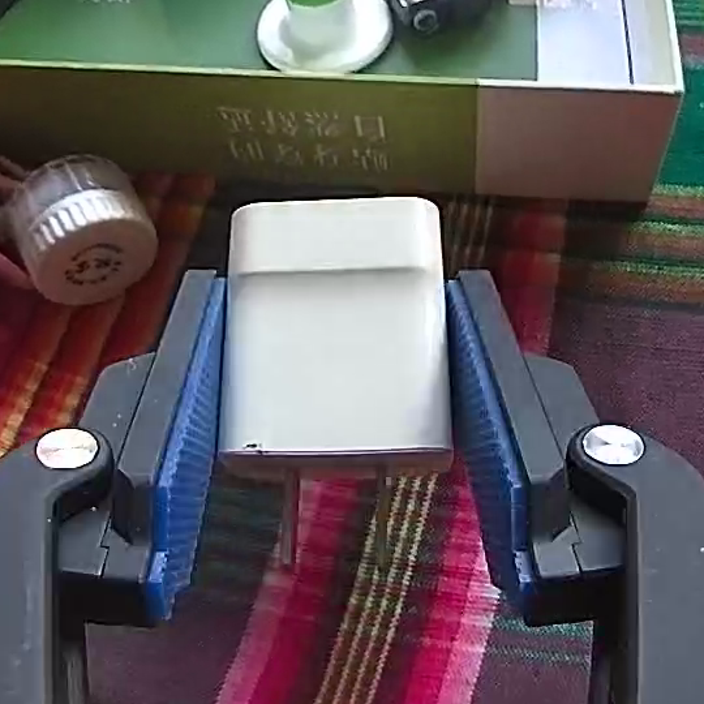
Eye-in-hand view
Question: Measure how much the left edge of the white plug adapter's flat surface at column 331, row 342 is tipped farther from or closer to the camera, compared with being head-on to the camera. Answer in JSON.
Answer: {"direction": "farther", "degrees": 4}

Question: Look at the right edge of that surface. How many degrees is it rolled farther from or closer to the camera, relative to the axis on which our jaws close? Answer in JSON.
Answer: {"direction": "closer", "degrees": 4}

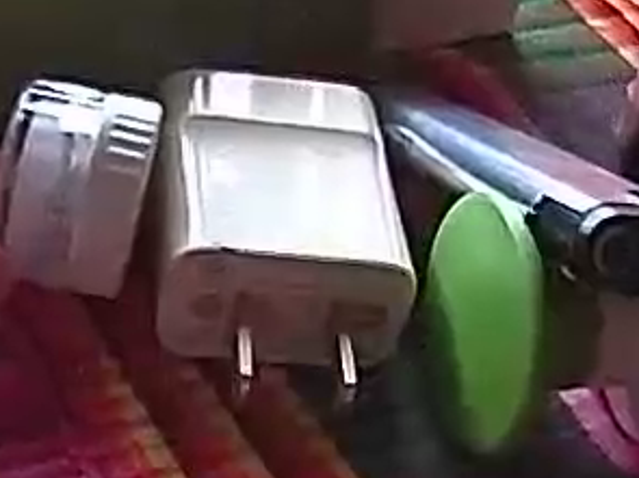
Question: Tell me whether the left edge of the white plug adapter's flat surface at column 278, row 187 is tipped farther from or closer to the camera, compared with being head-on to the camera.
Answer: Closer

